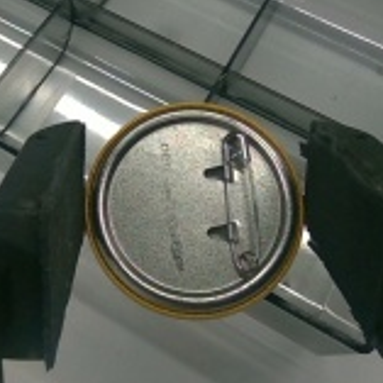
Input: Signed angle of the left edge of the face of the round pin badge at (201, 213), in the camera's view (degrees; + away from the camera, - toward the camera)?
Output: -3
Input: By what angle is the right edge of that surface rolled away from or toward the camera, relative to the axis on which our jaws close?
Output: Toward the camera by 3 degrees
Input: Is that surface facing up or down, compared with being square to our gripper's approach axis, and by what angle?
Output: Up by 34 degrees
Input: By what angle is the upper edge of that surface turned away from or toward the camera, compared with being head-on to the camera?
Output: Away from the camera by 7 degrees
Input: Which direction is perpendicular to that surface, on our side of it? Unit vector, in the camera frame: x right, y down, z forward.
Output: (0.03, -0.17, -0.99)
